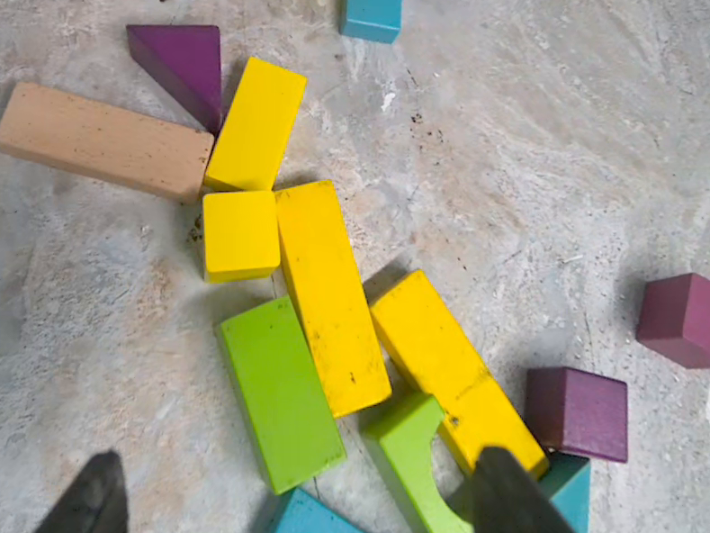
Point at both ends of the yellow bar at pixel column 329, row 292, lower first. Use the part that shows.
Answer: column 360, row 410 and column 300, row 184
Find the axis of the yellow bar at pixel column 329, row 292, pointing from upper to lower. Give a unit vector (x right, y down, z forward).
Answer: [0.29, 0.95, -0.09]
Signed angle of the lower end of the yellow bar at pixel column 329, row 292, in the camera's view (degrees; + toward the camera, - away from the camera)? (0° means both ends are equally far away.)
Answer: 4
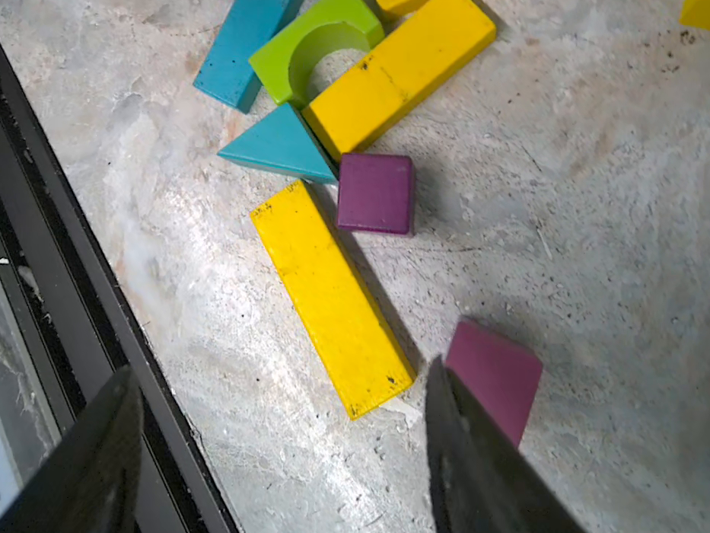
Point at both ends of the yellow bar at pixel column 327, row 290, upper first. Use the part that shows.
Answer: column 275, row 193 and column 386, row 401
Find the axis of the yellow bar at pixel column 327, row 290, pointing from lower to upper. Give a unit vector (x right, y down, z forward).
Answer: [-0.52, -0.85, 0.07]
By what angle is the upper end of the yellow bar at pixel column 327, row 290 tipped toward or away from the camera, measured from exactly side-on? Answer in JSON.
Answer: {"direction": "away", "degrees": 4}
